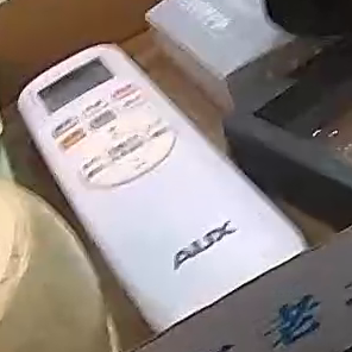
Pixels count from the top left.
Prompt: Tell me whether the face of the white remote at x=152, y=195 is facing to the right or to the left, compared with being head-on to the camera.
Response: left

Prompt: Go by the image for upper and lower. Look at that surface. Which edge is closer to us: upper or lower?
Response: lower

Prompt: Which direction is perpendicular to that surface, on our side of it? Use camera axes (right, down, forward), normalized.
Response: [-0.30, -0.73, -0.62]

